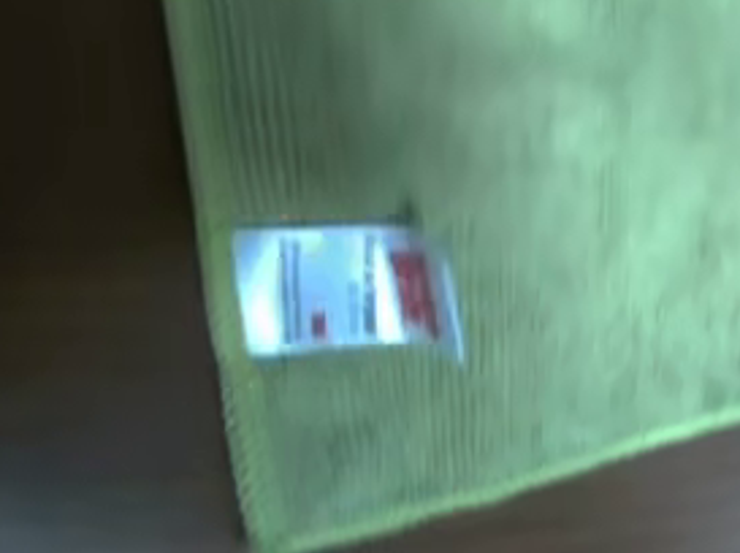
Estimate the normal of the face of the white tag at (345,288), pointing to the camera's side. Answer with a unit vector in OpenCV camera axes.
[0.42, 0.09, -0.90]
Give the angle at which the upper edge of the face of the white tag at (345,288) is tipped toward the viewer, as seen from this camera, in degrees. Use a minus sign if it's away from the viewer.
6
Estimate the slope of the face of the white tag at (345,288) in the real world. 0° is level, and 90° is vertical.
0°
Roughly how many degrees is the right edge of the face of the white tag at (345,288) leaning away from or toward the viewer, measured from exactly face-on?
23° away
